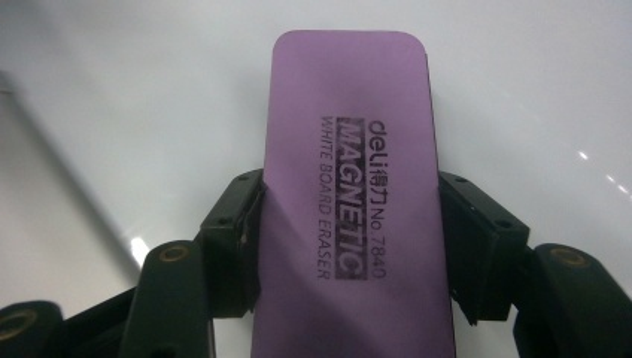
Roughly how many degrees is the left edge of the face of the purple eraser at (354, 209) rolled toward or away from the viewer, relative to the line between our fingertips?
1 deg away
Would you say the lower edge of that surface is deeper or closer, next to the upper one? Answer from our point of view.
closer
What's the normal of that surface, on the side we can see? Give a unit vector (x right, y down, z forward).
[-0.02, -0.28, -0.96]
